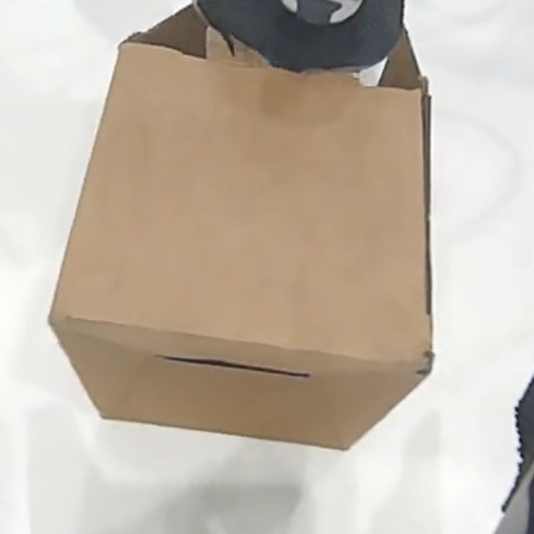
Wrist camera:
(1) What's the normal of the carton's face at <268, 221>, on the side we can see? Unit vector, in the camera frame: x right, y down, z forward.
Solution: x=0.08, y=-0.46, z=-0.88
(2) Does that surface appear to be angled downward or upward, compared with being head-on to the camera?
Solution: upward
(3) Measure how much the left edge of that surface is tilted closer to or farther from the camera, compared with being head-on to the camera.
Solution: 6° closer to the camera
